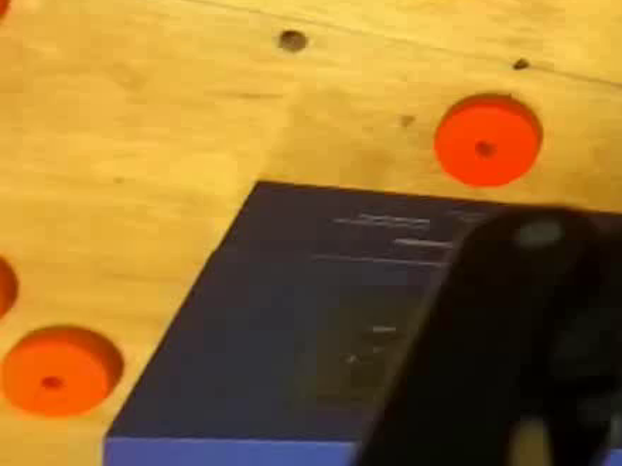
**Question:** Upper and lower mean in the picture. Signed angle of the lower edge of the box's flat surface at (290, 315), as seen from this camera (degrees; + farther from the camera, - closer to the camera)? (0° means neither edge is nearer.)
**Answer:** -50

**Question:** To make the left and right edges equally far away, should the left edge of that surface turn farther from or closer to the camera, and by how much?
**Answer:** 0°.

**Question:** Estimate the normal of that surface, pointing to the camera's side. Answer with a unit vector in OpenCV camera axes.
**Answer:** [0.02, -0.80, -0.60]

